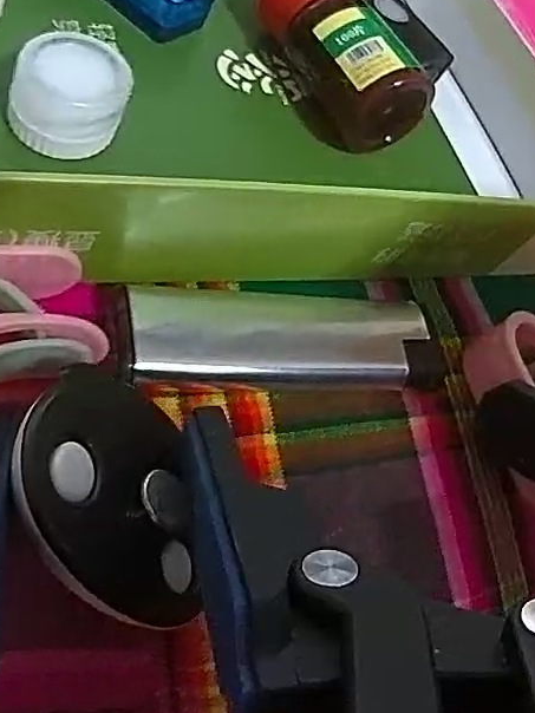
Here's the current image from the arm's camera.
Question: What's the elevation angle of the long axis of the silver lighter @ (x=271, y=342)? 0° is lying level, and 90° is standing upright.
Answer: 0°

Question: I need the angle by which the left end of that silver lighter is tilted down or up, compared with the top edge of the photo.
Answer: up by 3°

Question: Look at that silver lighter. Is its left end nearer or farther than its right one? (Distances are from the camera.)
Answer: nearer

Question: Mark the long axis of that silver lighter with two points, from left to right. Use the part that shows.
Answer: (x=116, y=331) and (x=424, y=350)

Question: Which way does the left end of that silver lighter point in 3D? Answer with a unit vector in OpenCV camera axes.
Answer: [-0.89, -0.05, -0.45]

